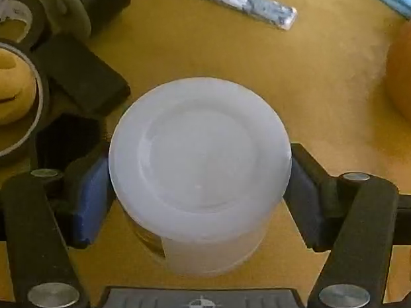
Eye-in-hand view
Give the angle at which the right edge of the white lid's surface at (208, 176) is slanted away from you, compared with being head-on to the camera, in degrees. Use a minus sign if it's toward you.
-1
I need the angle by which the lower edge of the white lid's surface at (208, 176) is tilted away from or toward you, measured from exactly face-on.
24° toward me
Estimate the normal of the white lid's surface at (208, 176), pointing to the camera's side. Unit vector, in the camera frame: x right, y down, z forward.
x=-0.03, y=-0.45, z=-0.89
